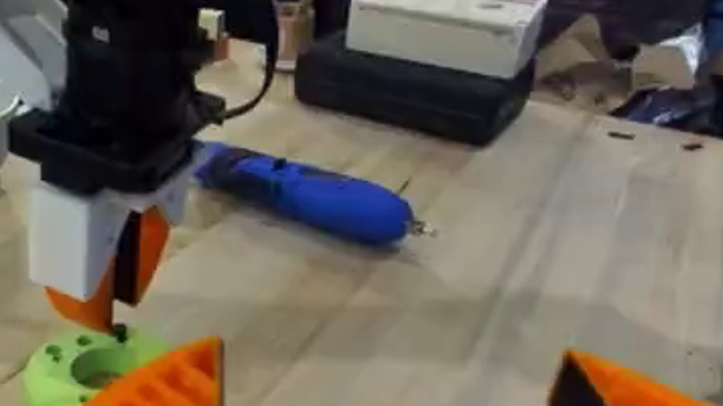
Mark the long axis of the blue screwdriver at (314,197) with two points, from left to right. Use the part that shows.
(199,162) and (431,232)
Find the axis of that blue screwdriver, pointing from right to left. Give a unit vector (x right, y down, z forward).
(-0.88, -0.27, 0.39)
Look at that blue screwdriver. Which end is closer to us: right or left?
The right end.
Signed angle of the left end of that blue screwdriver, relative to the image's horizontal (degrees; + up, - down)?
17
